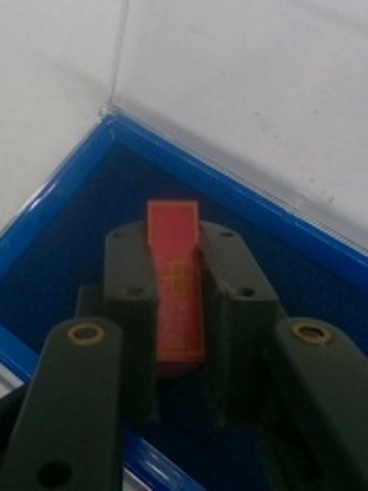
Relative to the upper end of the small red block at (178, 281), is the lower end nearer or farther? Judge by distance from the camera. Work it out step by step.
Ends: lower (189, 368); upper (168, 198)
Axis, upper to lower (right, down, forward): x=0.12, y=0.93, z=-0.34
Result: nearer
